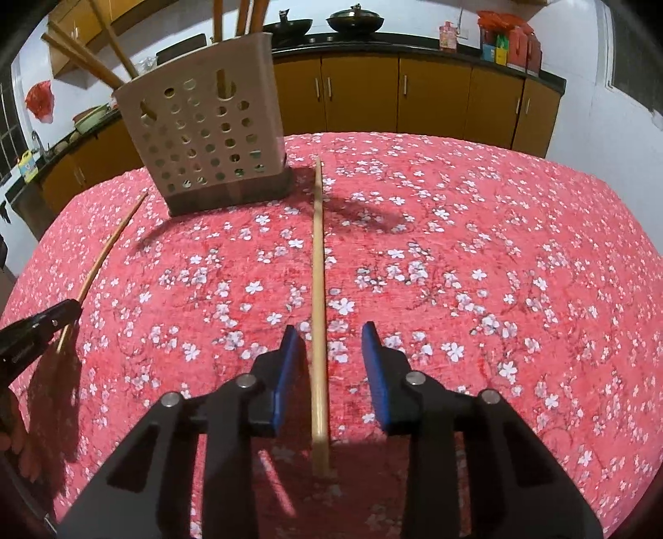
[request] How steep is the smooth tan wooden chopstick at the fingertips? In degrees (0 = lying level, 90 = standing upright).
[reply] 0 degrees
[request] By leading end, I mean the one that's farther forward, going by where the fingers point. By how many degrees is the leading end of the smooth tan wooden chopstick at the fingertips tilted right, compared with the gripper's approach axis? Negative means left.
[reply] -2
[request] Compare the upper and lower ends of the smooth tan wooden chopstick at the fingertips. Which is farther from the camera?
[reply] upper
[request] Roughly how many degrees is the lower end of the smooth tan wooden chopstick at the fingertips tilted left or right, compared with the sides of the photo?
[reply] right by 1 degree
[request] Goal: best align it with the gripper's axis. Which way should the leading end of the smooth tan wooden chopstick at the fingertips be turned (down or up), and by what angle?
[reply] turn it down by 36 degrees
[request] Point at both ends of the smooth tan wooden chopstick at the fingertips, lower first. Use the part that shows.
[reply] x=322, y=477 and x=318, y=156
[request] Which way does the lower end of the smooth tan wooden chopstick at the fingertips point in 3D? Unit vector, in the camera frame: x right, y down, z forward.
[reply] (0.04, 0.77, -0.64)
